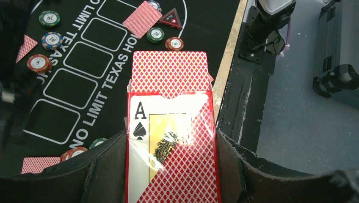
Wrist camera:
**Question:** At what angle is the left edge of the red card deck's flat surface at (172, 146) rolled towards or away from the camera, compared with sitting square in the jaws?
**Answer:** 2° towards

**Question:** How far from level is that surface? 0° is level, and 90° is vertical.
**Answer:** 8°

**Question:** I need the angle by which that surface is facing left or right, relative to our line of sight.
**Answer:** 0°

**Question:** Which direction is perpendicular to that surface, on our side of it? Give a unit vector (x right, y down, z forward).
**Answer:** [0.04, -0.30, -0.95]

